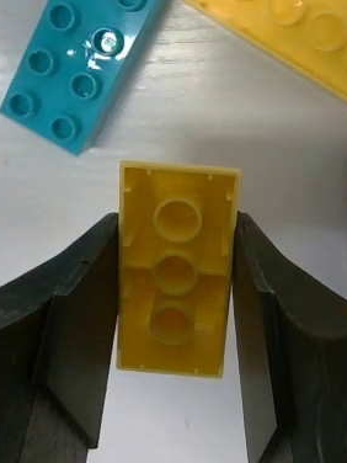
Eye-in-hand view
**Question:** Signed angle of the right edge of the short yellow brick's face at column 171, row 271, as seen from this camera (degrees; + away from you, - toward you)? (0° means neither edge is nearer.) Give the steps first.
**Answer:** Normal (right, down, forward): x=-0.03, y=0.27, z=-0.96
Result: -2

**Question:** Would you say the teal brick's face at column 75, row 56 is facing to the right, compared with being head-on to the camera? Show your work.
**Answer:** Normal (right, down, forward): x=-0.11, y=0.35, z=-0.93
Result: no

